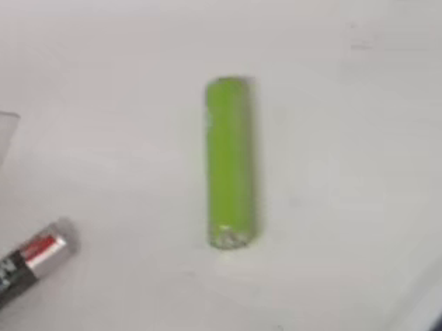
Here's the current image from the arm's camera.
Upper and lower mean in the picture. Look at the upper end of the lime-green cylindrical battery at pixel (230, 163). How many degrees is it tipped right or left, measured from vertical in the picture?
2° left.
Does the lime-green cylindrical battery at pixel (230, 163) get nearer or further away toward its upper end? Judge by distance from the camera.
Further away.
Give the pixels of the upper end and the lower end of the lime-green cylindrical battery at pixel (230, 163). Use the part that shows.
(227, 76) and (234, 248)
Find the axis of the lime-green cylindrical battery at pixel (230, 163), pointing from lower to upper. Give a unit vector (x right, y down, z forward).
(-0.05, -0.84, 0.54)
